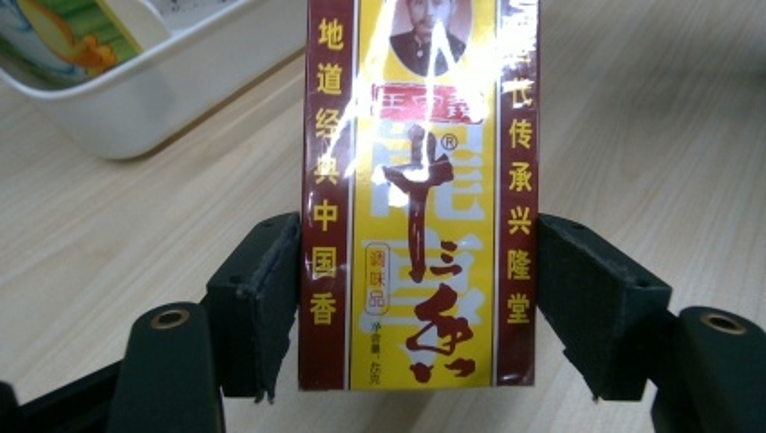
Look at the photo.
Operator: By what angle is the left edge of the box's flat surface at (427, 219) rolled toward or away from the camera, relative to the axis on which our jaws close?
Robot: toward the camera by 5 deg
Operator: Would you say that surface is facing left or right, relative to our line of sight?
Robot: right
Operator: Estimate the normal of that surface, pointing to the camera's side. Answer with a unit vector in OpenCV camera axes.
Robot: (0.09, -0.08, -0.99)
